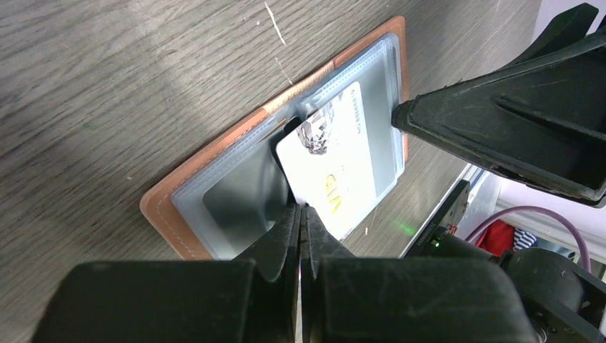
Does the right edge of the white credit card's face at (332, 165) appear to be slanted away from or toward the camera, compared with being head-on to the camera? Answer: away from the camera
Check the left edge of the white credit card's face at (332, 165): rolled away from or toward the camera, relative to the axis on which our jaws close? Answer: toward the camera
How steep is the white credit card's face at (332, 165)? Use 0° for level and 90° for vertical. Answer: 2 degrees
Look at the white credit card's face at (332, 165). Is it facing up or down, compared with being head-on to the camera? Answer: down
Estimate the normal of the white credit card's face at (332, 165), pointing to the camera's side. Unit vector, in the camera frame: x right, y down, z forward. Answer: x=0.68, y=0.35, z=-0.65
